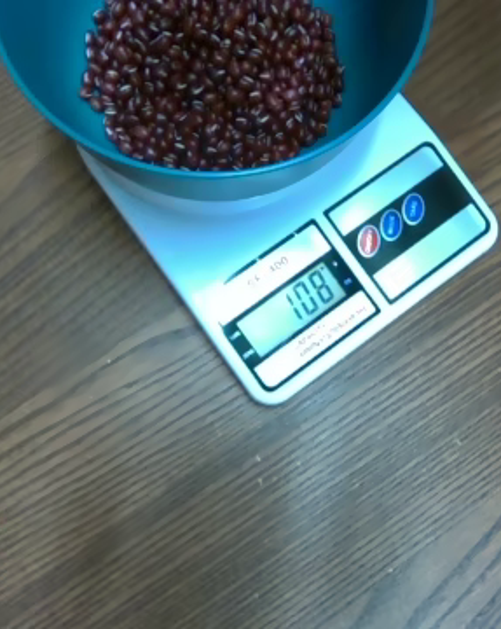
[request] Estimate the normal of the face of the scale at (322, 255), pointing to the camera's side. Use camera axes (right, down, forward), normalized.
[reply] x=0.06, y=-0.12, z=-0.99
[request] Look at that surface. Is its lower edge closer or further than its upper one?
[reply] Closer.
